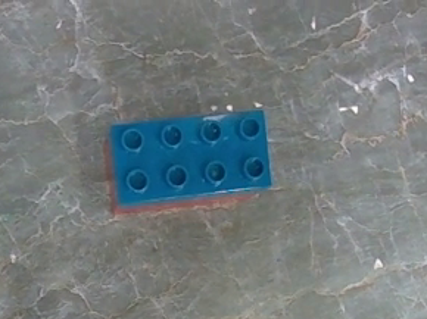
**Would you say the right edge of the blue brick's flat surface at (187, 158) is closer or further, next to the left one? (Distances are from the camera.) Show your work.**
Normal (right, down, forward): [0.21, -0.21, -0.96]
Result: Further.

